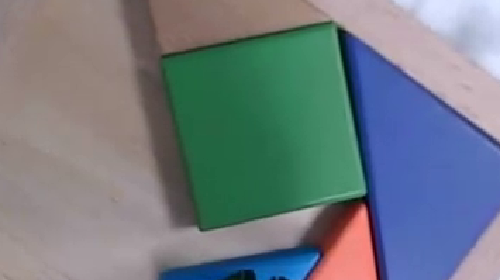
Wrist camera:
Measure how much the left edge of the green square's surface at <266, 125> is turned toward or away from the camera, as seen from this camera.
toward the camera by 3 deg
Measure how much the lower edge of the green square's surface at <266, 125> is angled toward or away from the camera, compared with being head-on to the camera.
away from the camera by 2 deg
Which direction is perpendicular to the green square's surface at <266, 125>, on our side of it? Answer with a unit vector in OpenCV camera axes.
(0.02, 0.05, -1.00)
